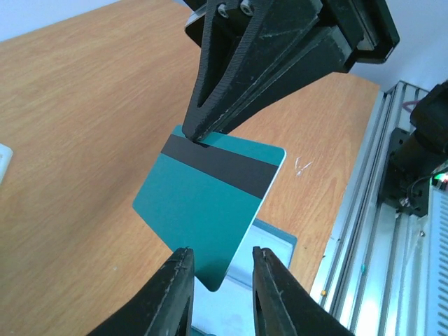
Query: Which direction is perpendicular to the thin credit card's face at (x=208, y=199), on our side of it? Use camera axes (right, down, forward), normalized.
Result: (-0.65, -0.36, -0.67)
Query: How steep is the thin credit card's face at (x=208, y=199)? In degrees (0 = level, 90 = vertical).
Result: 50°
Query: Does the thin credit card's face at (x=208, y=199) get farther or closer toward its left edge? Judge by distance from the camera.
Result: farther
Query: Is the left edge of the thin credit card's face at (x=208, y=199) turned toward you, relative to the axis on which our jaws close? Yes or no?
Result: no
